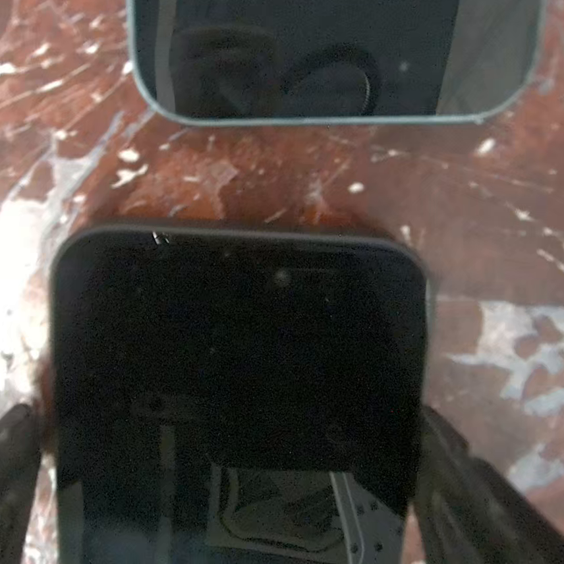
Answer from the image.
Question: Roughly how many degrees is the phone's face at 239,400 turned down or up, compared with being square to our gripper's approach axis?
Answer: up by 17 deg

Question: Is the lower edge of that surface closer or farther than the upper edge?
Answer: farther

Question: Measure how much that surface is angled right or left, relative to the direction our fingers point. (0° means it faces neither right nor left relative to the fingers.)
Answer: left by 2 deg

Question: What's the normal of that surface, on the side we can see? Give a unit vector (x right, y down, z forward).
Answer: x=0.12, y=0.38, z=-0.92

